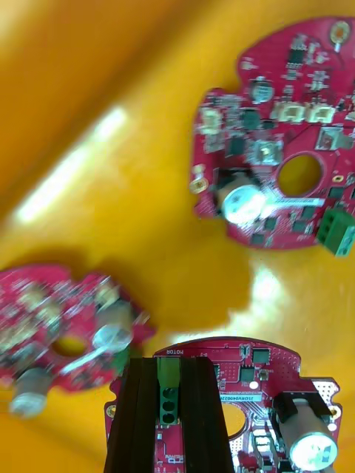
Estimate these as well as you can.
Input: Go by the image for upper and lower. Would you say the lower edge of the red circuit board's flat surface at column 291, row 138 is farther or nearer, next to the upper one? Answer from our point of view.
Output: farther
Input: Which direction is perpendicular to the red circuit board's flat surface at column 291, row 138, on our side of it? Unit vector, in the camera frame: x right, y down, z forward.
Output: (0.06, 0.53, -0.85)
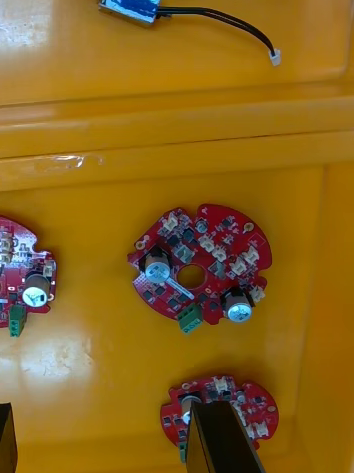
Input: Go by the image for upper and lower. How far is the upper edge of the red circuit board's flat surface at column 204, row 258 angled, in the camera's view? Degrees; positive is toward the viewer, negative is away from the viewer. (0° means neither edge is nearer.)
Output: 31
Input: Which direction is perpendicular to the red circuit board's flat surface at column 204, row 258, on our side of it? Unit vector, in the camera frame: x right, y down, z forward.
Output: (0.10, 0.46, -0.88)
